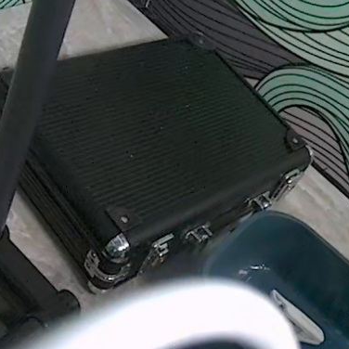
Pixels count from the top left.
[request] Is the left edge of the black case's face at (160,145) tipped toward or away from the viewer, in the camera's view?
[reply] toward
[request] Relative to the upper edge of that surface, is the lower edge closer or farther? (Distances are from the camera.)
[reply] closer
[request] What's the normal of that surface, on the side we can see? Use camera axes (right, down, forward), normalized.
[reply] x=0.39, y=-0.66, z=-0.65
